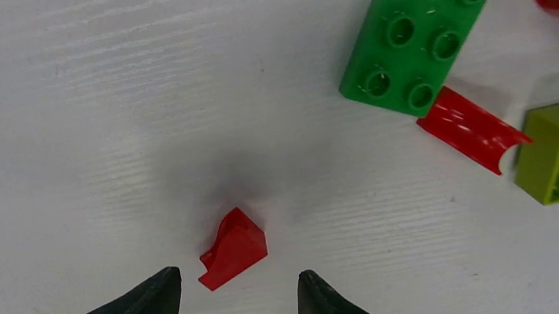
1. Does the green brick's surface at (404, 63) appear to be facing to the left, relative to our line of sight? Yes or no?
No
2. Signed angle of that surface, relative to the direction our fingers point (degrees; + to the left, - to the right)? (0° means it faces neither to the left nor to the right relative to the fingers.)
-4
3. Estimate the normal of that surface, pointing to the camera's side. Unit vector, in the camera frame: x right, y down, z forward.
[0.13, 0.39, -0.91]
